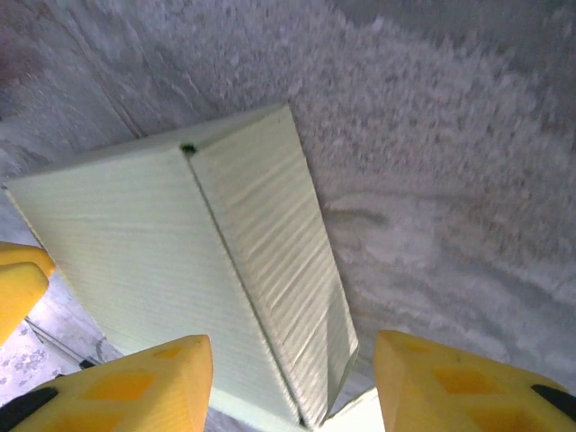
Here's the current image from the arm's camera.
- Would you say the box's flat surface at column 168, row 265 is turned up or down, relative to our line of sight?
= Down
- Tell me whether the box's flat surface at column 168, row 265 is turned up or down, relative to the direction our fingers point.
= Down
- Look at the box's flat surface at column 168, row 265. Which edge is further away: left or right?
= Left
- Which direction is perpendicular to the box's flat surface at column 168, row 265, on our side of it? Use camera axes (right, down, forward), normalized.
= [-0.54, 0.47, -0.70]
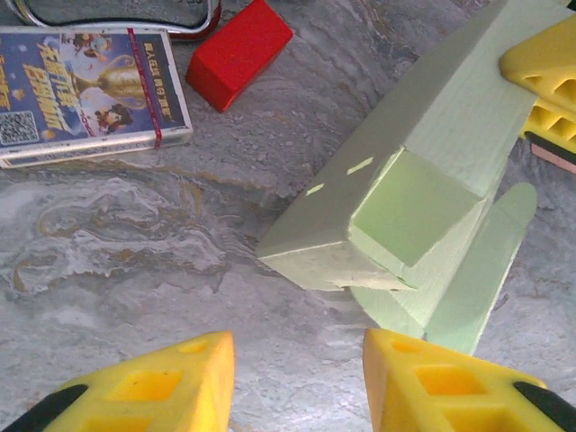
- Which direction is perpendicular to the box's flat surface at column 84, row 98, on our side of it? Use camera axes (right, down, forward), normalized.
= [0.42, -0.16, -0.89]
